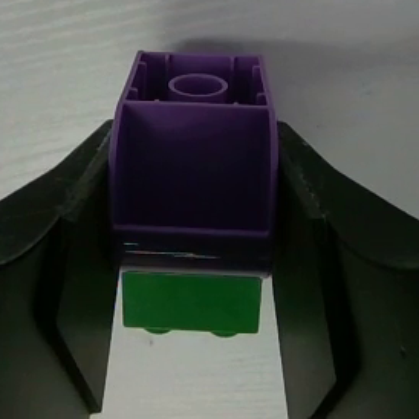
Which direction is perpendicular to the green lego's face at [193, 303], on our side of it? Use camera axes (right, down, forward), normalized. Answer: [-0.02, 0.55, -0.84]
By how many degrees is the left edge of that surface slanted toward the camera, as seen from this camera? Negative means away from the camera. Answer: -3
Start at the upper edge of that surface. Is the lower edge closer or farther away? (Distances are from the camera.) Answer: Farther away.
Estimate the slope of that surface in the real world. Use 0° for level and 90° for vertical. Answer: 6 deg.
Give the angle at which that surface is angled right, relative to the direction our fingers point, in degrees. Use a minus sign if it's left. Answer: -2
